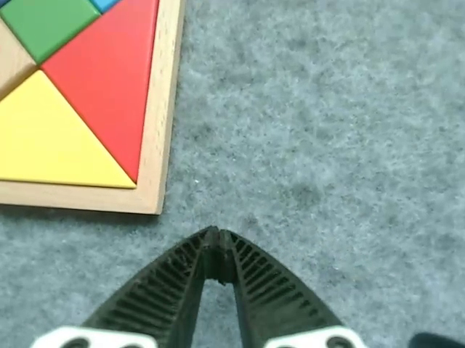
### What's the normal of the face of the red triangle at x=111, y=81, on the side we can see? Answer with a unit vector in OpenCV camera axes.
[-0.06, -0.15, -0.99]

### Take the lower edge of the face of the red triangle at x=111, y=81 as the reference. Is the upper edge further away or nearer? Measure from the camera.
further away

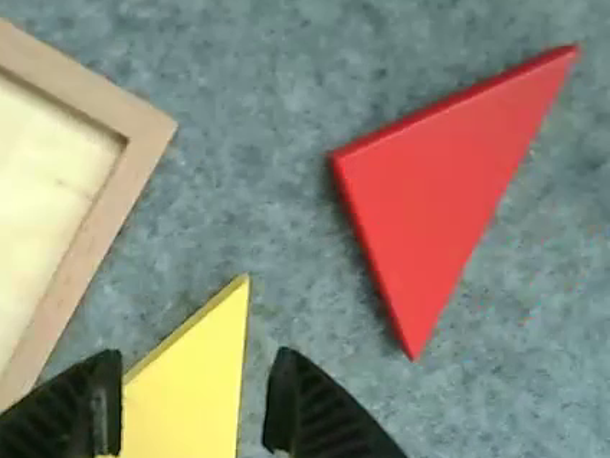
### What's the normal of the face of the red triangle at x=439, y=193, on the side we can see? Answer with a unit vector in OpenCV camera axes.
[0.25, 0.28, -0.93]

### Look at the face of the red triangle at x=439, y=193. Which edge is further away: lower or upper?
the lower edge

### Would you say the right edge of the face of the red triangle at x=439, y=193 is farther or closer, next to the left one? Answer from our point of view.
farther

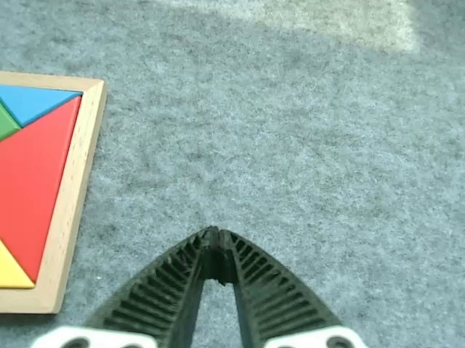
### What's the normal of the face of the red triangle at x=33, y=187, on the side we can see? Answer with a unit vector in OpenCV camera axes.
[0.12, -0.39, -0.91]

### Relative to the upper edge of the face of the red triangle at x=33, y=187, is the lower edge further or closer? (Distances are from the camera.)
closer

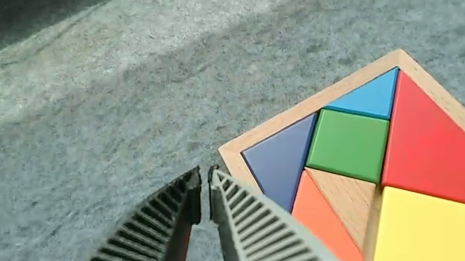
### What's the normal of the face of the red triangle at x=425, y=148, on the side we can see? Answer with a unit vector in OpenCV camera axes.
[-0.19, -0.44, -0.88]

